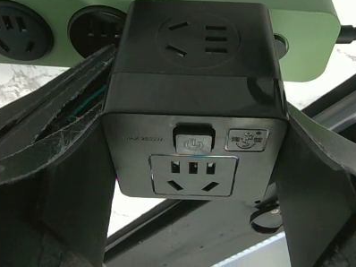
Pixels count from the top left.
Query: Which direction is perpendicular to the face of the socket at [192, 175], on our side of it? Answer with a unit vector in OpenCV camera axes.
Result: (-0.05, 0.79, -0.62)
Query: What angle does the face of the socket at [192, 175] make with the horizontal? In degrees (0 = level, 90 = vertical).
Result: 4 deg.
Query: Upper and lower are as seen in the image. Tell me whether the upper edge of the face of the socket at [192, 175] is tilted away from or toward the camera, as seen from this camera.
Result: Toward.
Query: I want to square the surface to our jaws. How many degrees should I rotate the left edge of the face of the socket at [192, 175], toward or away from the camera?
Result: Turn it toward the camera by 1 deg.
